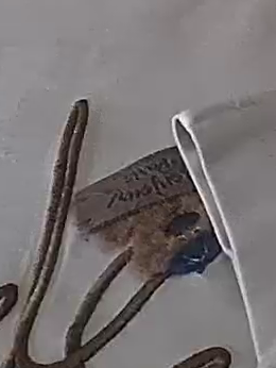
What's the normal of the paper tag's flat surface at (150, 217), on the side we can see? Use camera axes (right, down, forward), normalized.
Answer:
[-0.37, -0.66, -0.66]
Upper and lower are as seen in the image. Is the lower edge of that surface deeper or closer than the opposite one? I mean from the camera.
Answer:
Closer
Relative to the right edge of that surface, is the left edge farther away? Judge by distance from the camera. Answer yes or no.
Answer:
Yes
